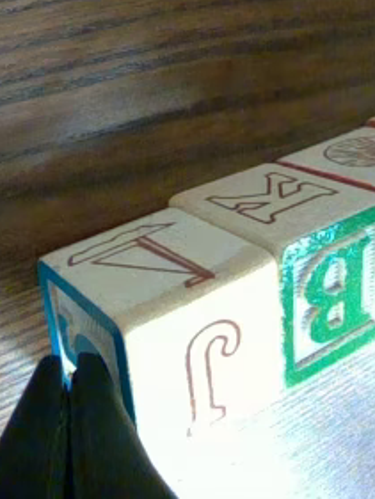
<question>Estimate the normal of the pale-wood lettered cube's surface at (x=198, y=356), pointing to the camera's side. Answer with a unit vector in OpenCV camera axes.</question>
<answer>[0.62, 0.31, -0.72]</answer>
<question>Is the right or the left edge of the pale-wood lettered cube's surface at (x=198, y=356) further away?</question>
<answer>right</answer>
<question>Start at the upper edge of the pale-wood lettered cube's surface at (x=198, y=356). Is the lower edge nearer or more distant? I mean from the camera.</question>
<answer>more distant</answer>
